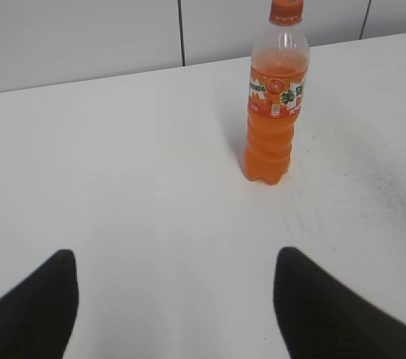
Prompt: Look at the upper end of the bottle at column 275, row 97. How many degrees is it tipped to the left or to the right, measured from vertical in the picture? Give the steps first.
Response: Ends: upper column 289, row 0; lower column 262, row 183
Result: to the right by 8 degrees

